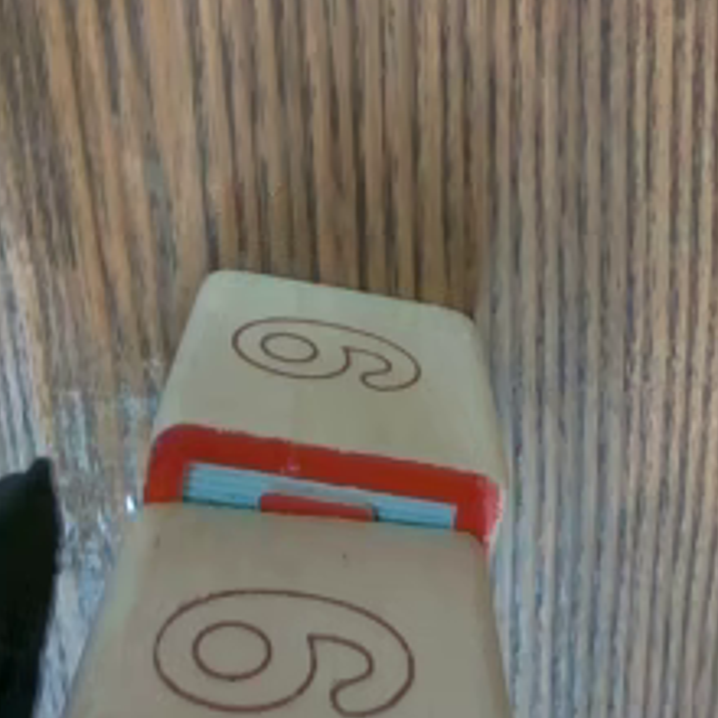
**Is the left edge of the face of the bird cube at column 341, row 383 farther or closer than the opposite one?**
closer

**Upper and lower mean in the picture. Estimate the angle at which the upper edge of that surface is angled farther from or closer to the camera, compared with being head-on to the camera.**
57 degrees farther

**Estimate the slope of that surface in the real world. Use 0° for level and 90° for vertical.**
88 degrees

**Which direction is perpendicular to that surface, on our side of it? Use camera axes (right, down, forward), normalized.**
x=0.19, y=-0.84, z=-0.51

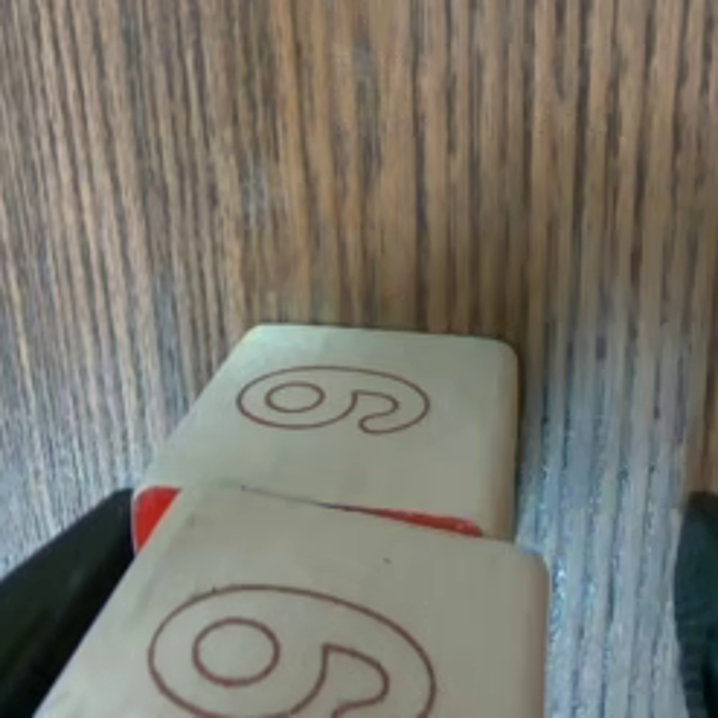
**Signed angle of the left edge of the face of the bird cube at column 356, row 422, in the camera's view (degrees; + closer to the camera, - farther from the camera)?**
-2

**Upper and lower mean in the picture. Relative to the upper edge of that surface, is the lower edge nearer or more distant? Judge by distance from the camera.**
nearer

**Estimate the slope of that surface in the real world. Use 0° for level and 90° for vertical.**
88 degrees

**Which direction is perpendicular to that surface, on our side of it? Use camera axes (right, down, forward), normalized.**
x=-0.01, y=-0.86, z=-0.50

